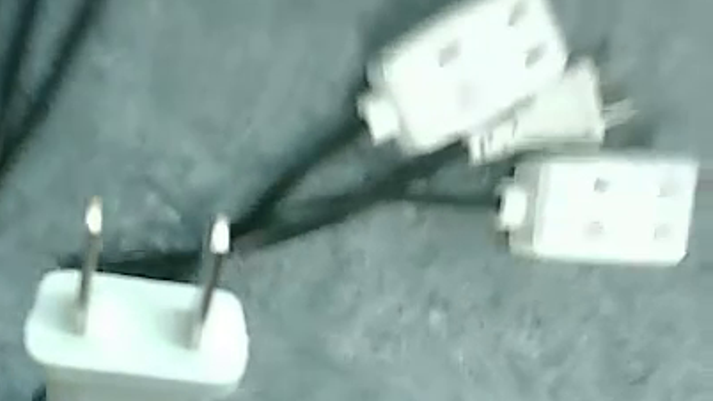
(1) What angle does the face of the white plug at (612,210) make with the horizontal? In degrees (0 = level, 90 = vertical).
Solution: 7 degrees
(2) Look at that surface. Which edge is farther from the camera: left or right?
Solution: the right edge
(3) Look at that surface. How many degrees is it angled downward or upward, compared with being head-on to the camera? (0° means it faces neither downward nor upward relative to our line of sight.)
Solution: downward by 2 degrees
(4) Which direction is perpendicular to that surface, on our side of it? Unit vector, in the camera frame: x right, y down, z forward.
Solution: [0.21, 0.01, -0.98]
